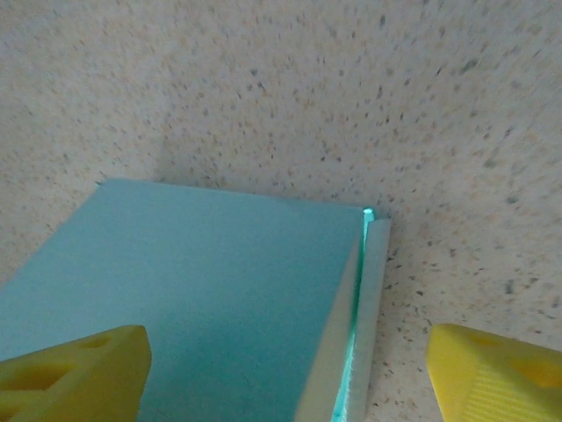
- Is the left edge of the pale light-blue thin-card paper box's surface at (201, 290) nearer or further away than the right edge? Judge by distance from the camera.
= Further away
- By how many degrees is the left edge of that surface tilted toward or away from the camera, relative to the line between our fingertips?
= Away by 8°
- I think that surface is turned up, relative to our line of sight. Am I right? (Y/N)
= Y
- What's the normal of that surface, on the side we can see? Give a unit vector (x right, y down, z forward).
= [-0.15, -0.69, -0.71]
